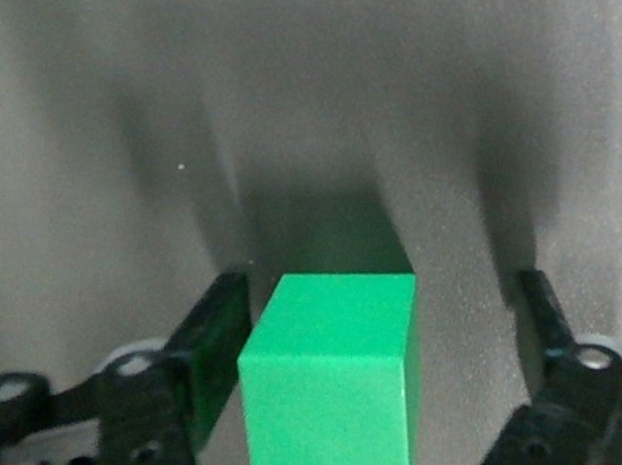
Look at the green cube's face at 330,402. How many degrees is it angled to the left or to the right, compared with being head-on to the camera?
to the left by 7°

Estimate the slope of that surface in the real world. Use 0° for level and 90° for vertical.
6°

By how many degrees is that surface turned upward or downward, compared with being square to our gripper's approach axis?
downward by 3°

